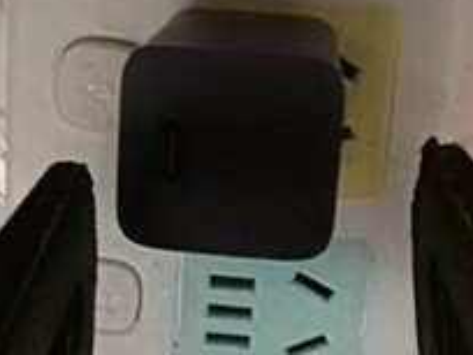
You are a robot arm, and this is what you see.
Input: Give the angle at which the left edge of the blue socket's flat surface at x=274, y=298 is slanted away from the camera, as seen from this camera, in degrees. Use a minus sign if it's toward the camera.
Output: 2
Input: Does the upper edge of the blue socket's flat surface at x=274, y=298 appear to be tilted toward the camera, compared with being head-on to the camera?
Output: Yep.
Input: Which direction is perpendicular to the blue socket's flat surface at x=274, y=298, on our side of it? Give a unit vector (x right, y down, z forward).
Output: (-0.07, 0.36, -0.93)
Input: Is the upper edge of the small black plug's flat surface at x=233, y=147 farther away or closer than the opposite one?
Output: Closer.
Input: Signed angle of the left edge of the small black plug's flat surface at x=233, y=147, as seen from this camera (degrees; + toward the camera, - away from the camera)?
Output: -7
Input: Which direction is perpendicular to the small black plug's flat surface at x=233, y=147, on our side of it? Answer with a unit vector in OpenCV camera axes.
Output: (-0.11, 0.33, -0.94)
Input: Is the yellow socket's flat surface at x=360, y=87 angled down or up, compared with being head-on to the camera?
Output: Down.
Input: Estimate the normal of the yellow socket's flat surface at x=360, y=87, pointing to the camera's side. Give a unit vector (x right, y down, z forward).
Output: (-0.08, 0.37, -0.93)
